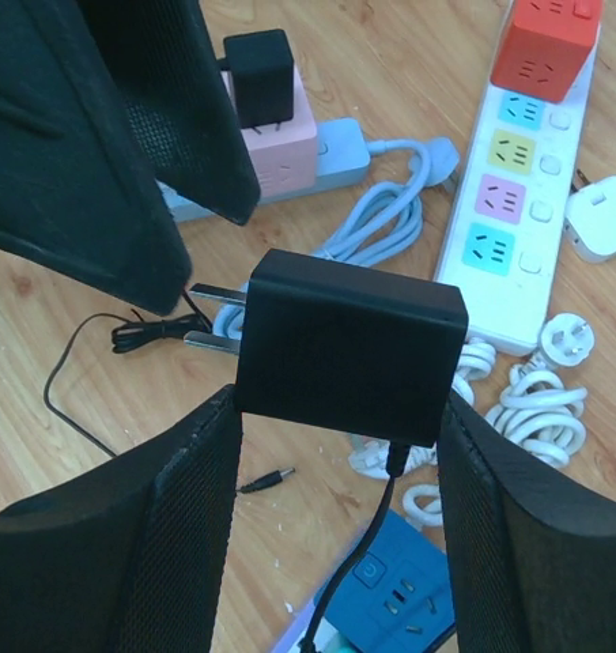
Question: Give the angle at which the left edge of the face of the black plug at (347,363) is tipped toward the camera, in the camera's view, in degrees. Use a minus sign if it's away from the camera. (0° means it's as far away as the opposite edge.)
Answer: -5

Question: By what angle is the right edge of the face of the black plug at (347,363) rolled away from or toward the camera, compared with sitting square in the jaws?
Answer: Toward by 3°.

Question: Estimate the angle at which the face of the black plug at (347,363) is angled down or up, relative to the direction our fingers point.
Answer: Up by 31°.

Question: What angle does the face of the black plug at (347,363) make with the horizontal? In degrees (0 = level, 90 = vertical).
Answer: 37°.

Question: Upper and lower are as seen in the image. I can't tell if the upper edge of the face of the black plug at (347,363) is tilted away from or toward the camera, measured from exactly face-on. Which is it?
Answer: Toward.

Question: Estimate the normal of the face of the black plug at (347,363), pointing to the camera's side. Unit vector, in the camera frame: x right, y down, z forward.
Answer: (-0.14, 0.32, -0.94)

